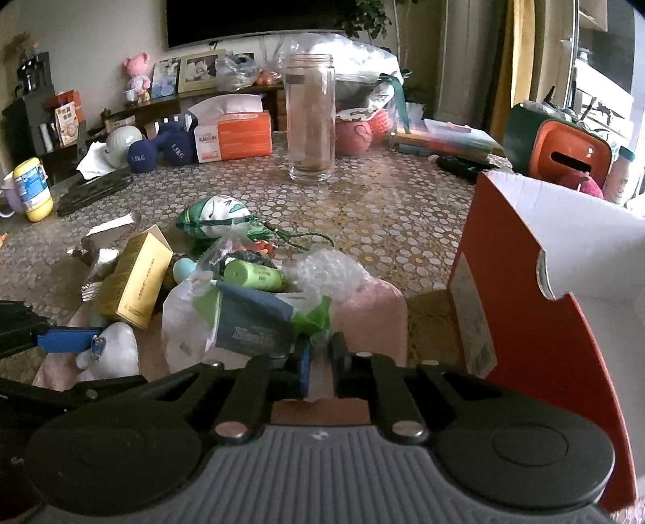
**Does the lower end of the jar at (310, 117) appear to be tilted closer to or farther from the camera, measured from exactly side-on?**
Farther from the camera.

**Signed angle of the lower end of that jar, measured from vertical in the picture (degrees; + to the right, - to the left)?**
2

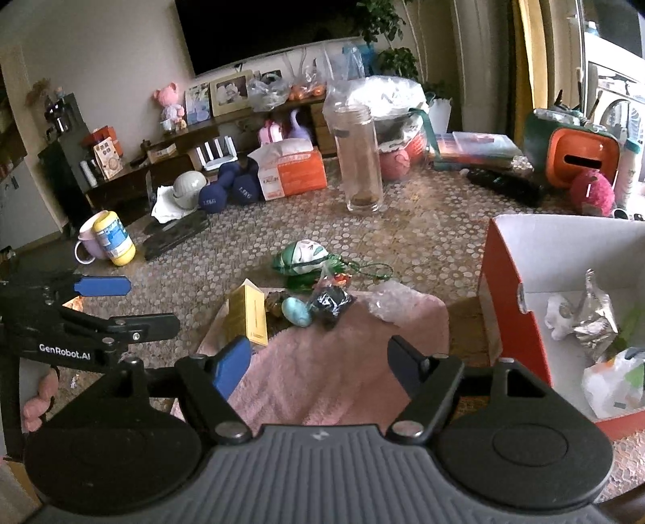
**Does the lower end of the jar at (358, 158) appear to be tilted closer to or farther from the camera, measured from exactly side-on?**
Farther from the camera.

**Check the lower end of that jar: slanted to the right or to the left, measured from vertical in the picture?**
To the right.

